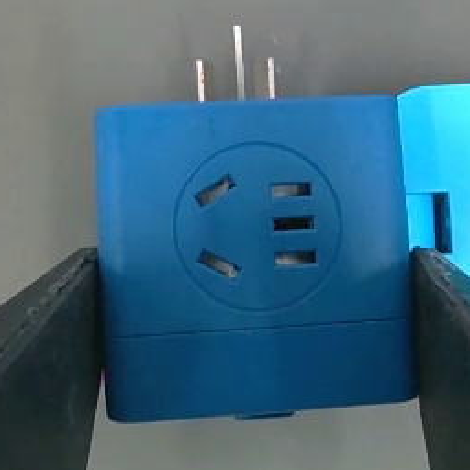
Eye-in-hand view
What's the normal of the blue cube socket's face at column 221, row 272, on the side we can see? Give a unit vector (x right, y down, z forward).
[0.03, -0.01, -1.00]
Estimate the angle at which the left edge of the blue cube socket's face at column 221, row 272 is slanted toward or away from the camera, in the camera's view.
Toward by 1 deg
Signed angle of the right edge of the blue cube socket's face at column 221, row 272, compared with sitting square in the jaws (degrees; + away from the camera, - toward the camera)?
4
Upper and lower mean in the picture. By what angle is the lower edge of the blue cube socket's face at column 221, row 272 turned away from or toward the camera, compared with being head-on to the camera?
Away by 3 deg
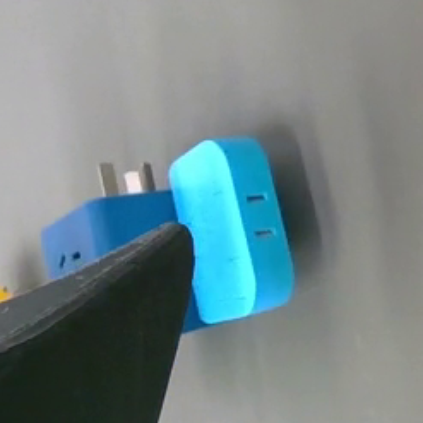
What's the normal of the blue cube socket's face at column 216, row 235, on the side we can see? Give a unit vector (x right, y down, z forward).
[-0.83, 0.11, -0.55]
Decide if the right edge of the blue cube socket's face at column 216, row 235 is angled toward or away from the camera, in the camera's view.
Toward
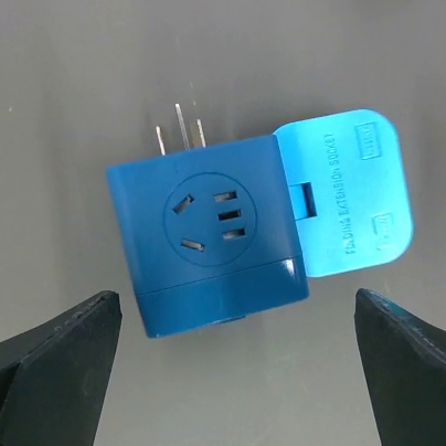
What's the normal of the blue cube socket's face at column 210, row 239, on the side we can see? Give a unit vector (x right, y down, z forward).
[0.11, -0.02, -0.99]
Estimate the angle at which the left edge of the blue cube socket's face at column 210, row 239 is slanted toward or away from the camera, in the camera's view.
Toward by 4 deg
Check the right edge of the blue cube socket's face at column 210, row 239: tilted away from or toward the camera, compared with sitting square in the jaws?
Away
